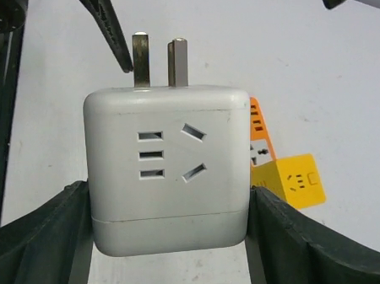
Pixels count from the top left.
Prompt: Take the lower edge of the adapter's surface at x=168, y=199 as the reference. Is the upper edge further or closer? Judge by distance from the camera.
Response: closer

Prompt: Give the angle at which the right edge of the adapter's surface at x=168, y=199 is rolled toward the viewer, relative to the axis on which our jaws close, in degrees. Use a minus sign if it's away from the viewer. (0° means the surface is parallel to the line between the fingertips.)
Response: -7

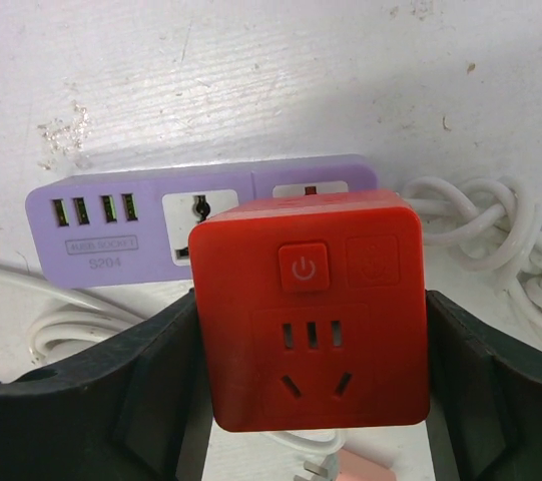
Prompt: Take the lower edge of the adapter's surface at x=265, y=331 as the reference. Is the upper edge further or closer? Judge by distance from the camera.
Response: closer

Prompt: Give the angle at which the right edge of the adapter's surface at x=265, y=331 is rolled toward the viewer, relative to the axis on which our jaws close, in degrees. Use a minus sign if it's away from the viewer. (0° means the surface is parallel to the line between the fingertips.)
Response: 3

